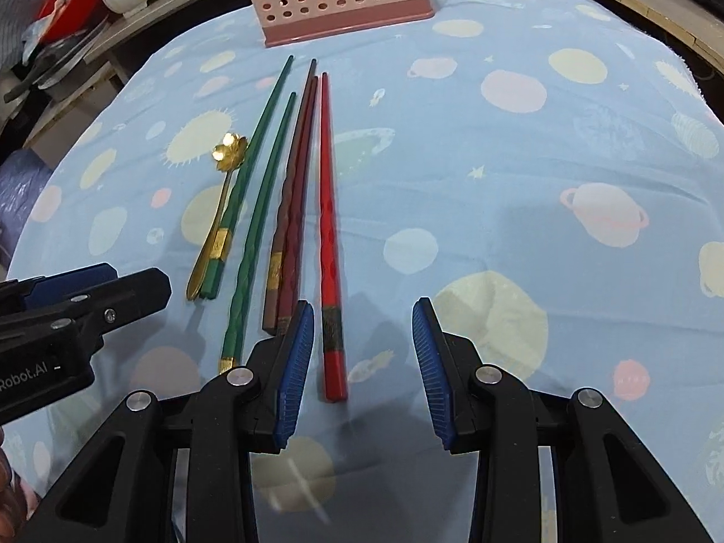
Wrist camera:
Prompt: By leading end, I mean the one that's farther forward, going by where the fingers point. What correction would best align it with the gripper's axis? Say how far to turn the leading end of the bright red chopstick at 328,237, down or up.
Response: turn it down by 38 deg

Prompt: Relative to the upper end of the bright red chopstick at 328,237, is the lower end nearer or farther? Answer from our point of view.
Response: nearer

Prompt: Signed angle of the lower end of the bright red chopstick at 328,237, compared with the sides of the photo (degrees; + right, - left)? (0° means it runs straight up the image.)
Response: 2

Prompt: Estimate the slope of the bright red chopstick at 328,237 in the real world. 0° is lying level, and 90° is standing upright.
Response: 1 deg

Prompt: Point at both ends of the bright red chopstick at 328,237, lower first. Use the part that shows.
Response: 337,401 and 325,72

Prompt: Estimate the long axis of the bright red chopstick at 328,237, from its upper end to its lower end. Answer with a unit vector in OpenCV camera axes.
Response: x=0.09, y=0.87, z=-0.49

